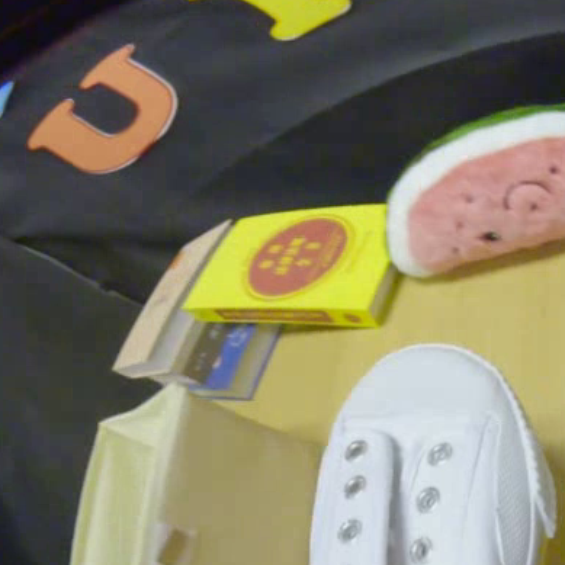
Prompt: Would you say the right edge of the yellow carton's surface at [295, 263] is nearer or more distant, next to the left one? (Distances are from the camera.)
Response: Nearer.

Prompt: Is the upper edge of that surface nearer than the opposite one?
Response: No.

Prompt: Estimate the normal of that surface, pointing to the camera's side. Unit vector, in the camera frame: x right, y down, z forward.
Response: [-0.50, -0.57, -0.66]

